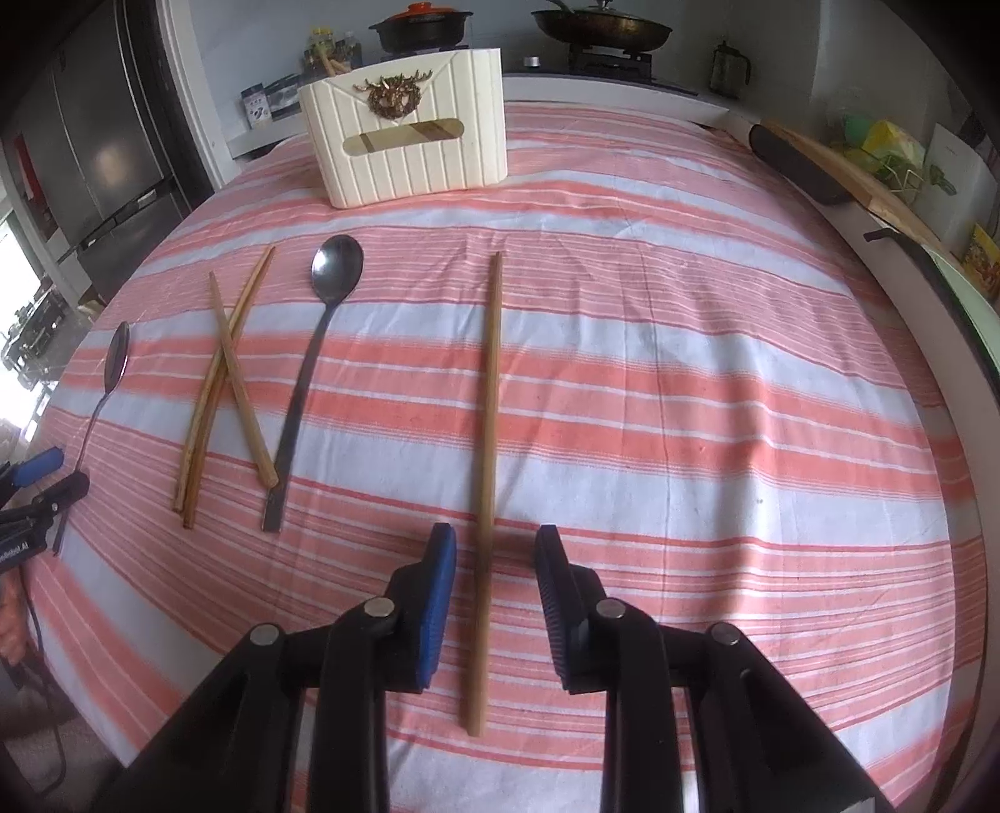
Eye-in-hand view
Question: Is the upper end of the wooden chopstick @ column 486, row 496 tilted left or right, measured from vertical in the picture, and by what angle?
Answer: 2 degrees right

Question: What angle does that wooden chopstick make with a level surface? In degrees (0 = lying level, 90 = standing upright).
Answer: 1 degree

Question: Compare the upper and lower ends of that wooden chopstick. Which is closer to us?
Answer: Lower

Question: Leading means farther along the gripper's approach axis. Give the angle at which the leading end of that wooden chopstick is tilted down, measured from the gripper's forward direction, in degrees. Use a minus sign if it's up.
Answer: -44

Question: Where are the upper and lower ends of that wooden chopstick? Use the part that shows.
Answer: column 497, row 252 and column 476, row 737

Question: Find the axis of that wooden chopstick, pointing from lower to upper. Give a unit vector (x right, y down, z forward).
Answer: (0.02, -0.82, 0.57)

